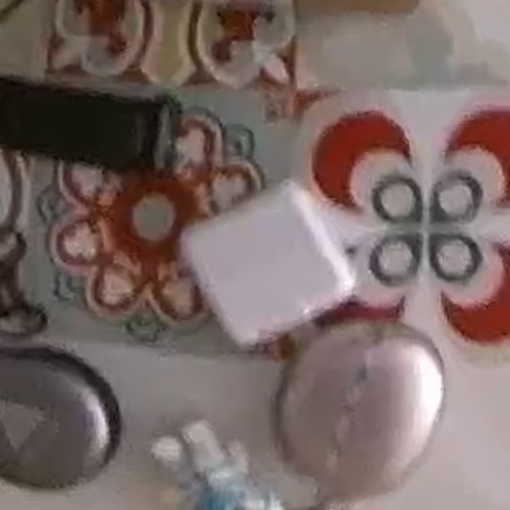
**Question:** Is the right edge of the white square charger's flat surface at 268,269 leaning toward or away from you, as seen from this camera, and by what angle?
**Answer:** Toward me by 7°.

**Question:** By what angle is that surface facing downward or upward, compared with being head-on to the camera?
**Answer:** Downward by 2°.

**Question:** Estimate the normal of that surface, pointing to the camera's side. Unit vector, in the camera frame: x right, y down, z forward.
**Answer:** (-0.14, 0.02, -0.99)

